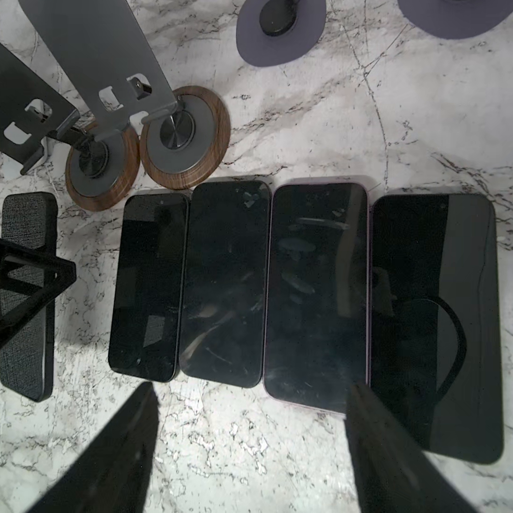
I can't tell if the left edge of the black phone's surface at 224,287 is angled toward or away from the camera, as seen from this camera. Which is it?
Away from the camera
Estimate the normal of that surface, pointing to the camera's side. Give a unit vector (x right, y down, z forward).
x=-0.34, y=-0.08, z=-0.94
